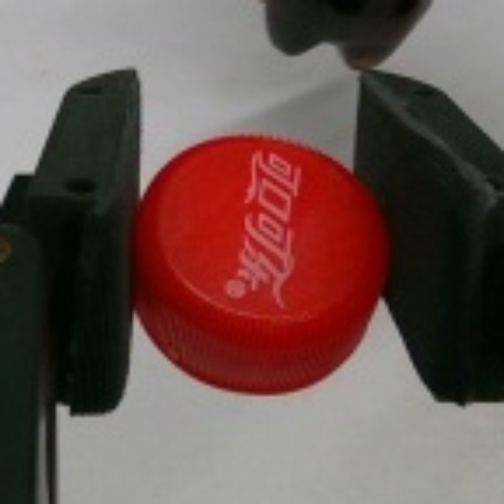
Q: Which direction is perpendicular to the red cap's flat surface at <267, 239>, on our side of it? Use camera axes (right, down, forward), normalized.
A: [0.20, -0.54, -0.82]
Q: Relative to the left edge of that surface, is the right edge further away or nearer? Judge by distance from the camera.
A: Further away.
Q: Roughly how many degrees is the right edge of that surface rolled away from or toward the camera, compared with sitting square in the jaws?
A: 8° away from the camera.
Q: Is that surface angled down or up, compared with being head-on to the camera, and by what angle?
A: 34° up.
